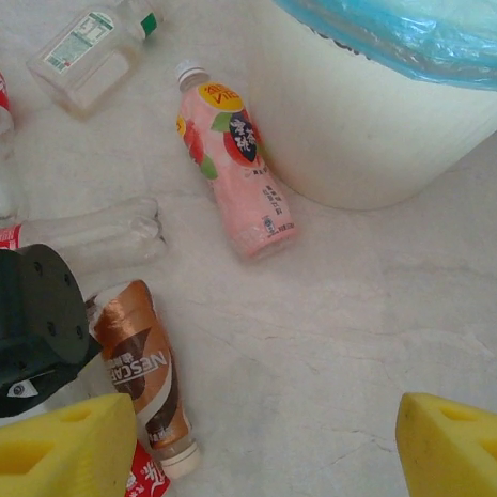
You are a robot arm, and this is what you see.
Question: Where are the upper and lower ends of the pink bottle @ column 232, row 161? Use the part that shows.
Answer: column 185, row 61 and column 273, row 252

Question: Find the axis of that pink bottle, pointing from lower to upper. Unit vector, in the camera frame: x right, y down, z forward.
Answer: [-0.40, -0.89, 0.21]

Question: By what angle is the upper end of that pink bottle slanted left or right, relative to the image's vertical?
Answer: Left by 25°

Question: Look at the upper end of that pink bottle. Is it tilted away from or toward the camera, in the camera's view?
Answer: Away

